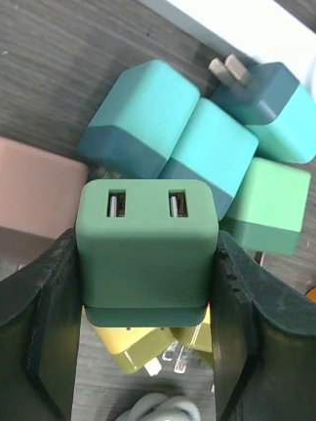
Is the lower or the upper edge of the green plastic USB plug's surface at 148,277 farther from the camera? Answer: lower
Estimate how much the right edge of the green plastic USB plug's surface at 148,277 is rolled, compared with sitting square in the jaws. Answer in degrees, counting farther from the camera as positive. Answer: -2
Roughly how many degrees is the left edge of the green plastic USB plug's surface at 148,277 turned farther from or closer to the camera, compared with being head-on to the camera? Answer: farther by 3°
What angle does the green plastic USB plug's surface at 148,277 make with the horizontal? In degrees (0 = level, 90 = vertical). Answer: 34°
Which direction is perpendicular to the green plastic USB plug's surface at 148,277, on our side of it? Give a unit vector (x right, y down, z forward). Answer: (-0.02, 0.56, -0.83)
